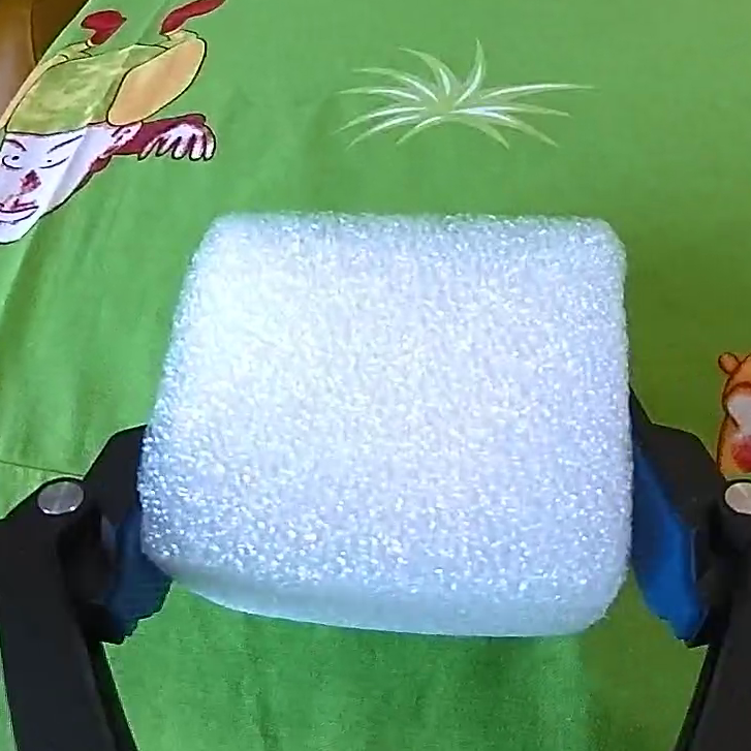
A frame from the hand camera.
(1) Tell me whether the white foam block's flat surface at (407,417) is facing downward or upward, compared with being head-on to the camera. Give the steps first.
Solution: Normal (right, down, forward): x=-0.12, y=-0.34, z=-0.93
Result: up
